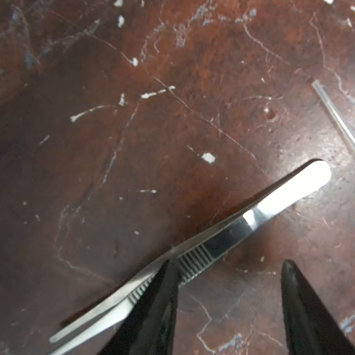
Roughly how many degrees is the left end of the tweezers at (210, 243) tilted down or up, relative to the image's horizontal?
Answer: down by 33°
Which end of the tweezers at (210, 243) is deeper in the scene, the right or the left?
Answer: left
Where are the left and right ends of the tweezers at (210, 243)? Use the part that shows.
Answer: (48, 349) and (329, 165)
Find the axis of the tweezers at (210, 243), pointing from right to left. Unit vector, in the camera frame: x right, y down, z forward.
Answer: (-0.80, 0.51, 0.32)
